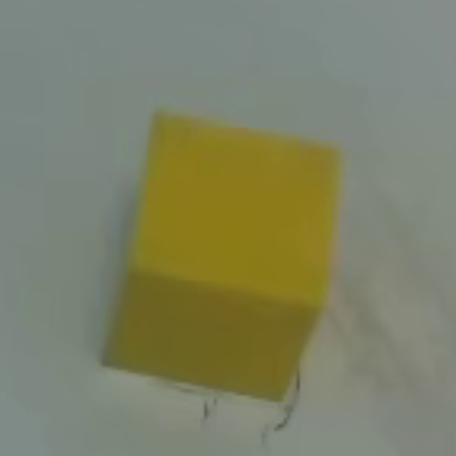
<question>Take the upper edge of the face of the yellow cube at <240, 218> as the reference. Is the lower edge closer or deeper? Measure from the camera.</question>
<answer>Closer.</answer>
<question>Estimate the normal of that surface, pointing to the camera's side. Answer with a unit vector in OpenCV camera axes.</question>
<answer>(0.15, -0.58, -0.80)</answer>
